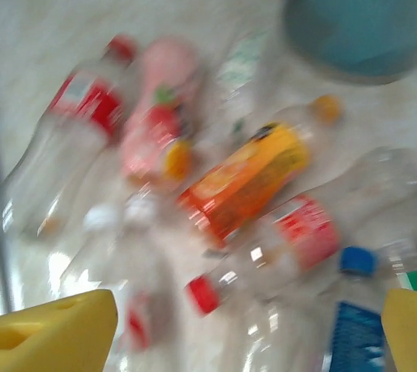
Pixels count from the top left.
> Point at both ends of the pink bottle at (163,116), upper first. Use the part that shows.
(179,38) and (149,188)
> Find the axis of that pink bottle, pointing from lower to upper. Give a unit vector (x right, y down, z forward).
(0.09, -0.89, 0.45)
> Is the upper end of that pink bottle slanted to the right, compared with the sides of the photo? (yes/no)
Yes.
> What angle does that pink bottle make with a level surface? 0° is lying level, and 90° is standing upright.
1°.
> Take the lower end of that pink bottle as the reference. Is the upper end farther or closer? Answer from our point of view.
Farther.
